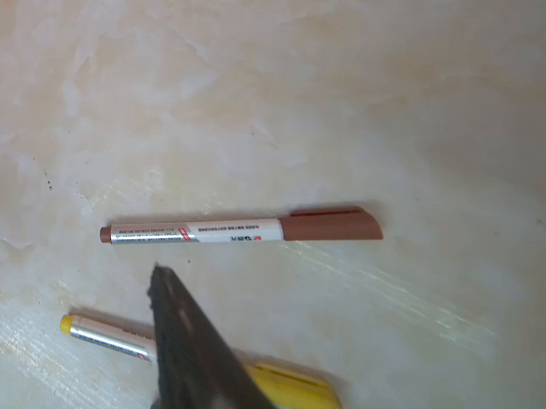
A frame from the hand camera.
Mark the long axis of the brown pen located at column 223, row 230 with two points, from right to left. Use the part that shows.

column 380, row 225 and column 100, row 235

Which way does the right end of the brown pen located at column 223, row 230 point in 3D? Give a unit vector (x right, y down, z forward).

[0.99, -0.13, 0.07]

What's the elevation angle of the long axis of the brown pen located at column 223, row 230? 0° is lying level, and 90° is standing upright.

0 degrees.

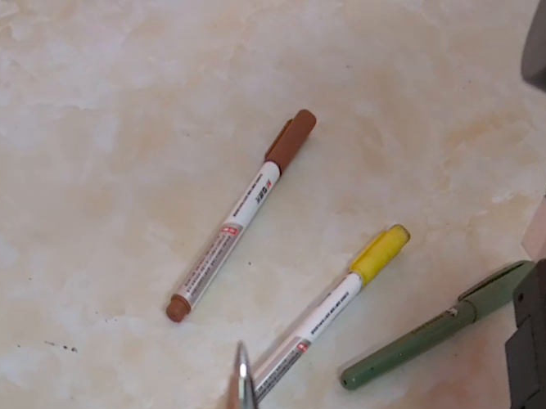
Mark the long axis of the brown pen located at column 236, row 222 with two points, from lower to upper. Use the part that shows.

column 171, row 319 and column 310, row 111

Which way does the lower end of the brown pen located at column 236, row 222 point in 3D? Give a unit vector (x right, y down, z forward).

[-0.44, 0.58, -0.68]

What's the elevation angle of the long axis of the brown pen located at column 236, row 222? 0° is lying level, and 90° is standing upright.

0 degrees.

